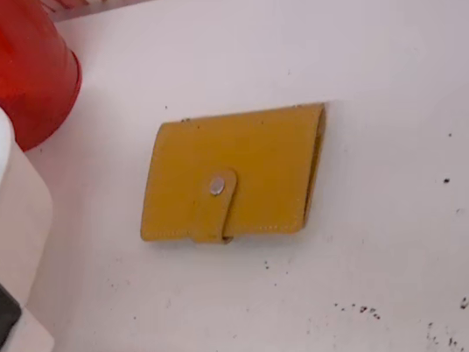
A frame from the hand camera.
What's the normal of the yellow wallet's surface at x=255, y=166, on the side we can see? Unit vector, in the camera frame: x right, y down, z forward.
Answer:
(-0.36, -0.56, -0.75)
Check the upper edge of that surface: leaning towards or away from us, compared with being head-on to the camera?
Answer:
away from us
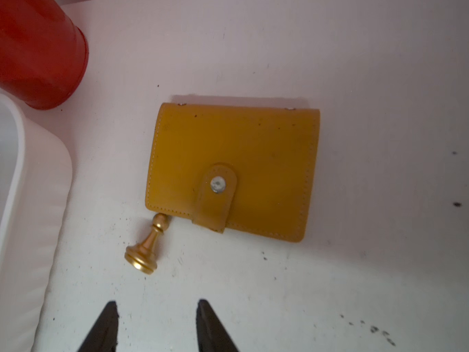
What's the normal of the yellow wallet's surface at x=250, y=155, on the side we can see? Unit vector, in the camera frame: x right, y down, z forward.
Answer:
(-0.05, -0.13, -0.99)
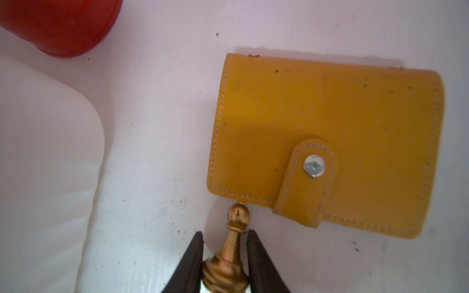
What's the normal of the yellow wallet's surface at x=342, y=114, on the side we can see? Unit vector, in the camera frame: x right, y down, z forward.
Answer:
(-0.12, -0.05, -0.99)
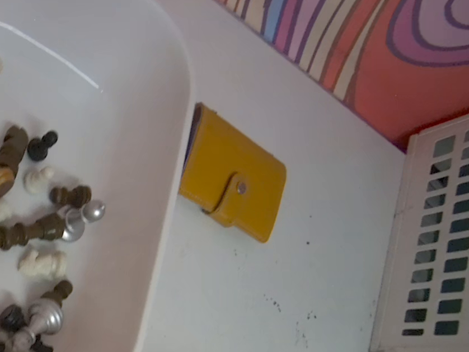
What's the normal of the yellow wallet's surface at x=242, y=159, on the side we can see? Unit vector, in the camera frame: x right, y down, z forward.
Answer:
(0.77, -0.26, -0.59)
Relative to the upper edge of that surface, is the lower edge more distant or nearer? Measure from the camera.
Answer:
nearer
